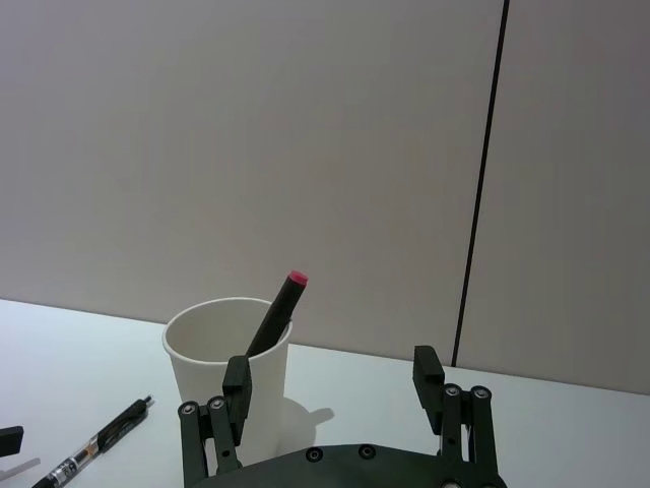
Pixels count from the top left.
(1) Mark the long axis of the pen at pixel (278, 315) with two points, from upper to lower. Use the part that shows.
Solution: (301, 273) and (253, 359)
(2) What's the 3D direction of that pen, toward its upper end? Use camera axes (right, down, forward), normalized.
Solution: (0.49, -0.87, 0.03)
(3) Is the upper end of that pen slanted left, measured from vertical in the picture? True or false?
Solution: false
